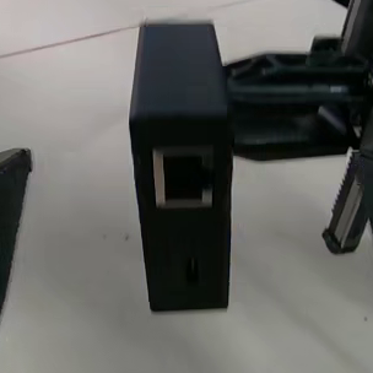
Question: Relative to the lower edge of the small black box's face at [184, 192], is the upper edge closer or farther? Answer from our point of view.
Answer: closer

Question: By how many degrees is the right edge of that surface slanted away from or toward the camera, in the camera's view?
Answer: 3 degrees away

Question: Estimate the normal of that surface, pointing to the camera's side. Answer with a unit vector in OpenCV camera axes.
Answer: (0.05, 0.58, -0.82)

